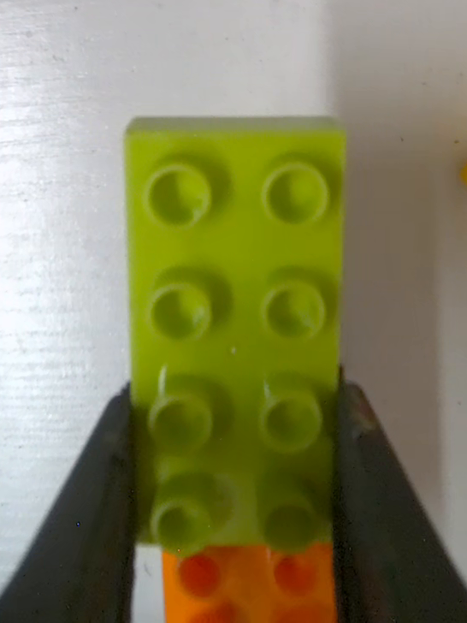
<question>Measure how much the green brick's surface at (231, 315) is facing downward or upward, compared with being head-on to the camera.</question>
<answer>Down by 25 deg</answer>
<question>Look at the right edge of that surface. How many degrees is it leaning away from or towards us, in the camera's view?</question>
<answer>Away by 2 deg</answer>
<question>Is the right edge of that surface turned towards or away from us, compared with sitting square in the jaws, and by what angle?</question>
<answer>Away by 1 deg</answer>
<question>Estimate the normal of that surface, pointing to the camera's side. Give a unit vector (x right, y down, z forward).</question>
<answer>(0.04, 0.42, -0.91)</answer>
